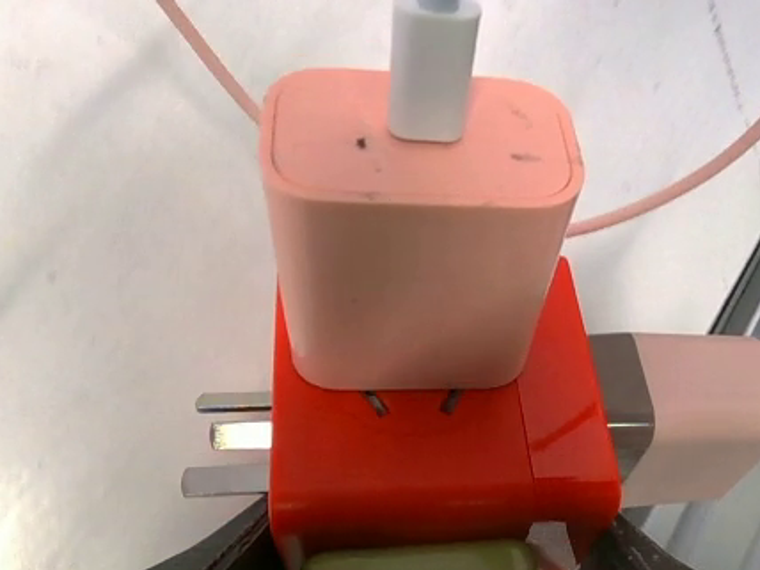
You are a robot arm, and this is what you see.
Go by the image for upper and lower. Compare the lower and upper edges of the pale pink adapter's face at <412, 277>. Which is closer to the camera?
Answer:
The upper edge
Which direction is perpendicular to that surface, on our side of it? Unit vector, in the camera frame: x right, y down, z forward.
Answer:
x=0.02, y=0.71, z=-0.70
